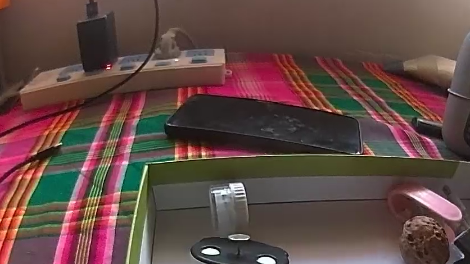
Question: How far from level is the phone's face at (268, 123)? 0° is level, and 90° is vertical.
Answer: 1°

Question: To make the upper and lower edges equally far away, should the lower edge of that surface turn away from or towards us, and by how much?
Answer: turn it 63° away from us

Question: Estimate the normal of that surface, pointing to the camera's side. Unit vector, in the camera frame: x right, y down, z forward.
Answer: x=0.03, y=-0.88, z=-0.47

